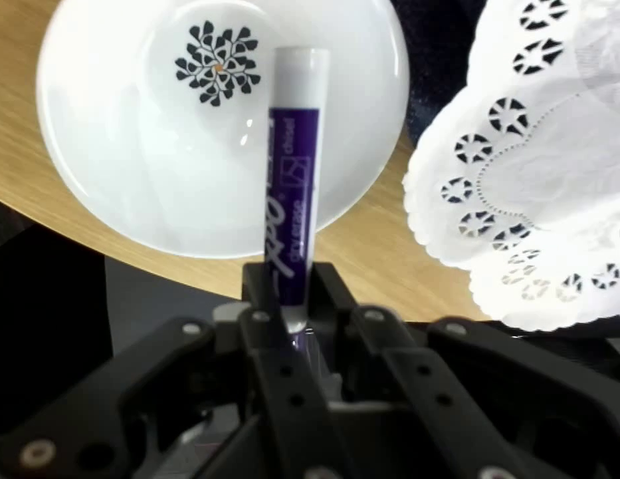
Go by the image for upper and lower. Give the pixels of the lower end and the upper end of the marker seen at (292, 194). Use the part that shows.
(286, 332) and (298, 47)
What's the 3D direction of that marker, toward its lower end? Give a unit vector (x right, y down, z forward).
[-0.05, 0.93, 0.35]
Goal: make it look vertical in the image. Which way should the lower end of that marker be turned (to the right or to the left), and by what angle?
Turn it right by 3°.
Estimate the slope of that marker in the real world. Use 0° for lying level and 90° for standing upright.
22°.
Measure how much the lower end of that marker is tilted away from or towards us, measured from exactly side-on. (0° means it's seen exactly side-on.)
Away by 17°.
